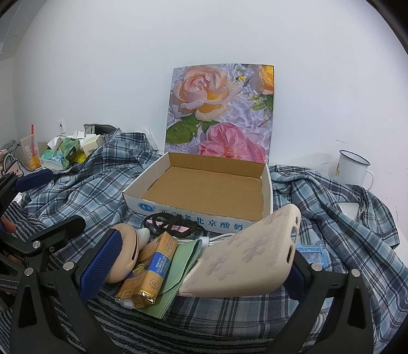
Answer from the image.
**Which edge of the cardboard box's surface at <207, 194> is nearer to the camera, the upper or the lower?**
lower

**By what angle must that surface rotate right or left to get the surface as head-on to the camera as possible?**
turn it left by 1 deg

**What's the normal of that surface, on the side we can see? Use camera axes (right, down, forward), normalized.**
x=0.00, y=-0.85, z=-0.52

